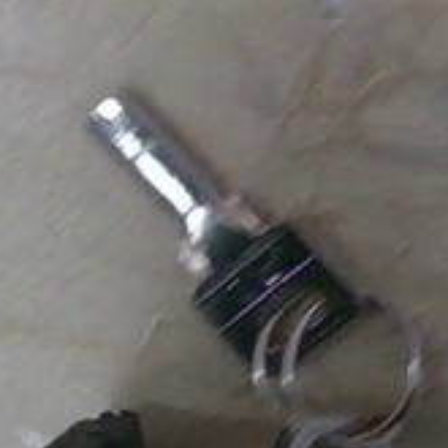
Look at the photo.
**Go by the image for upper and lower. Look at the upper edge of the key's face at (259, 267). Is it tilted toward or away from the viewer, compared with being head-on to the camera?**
Toward.

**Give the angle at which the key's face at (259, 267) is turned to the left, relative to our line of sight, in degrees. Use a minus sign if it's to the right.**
4

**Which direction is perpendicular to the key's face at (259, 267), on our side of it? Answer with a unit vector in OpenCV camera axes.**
x=-0.09, y=0.21, z=-0.97

